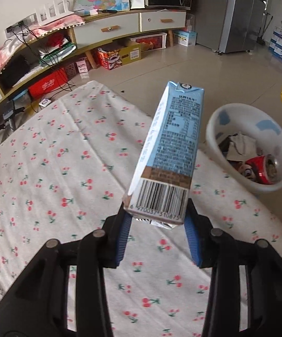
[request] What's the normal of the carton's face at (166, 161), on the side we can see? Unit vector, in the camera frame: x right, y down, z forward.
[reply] [-0.09, -0.31, -0.95]
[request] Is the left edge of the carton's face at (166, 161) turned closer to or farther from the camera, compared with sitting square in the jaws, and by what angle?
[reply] 1 degree farther.
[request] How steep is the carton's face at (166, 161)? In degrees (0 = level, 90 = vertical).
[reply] 9 degrees.
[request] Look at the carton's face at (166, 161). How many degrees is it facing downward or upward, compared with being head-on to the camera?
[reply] 20 degrees up.
